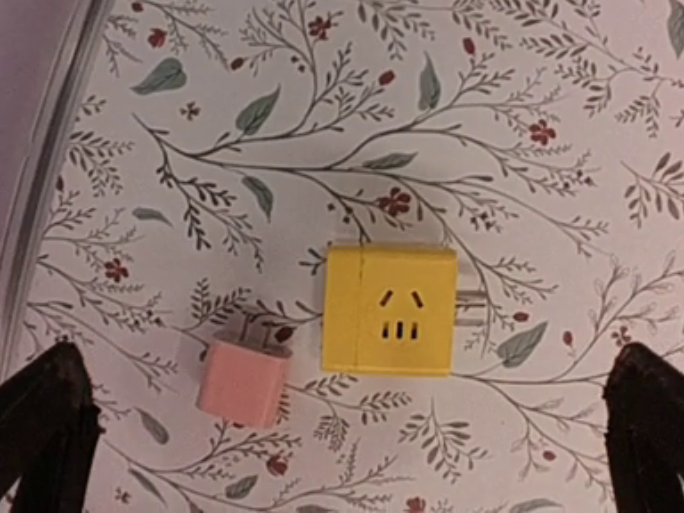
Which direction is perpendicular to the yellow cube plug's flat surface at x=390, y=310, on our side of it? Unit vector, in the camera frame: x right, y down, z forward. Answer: x=-0.04, y=0.04, z=-1.00
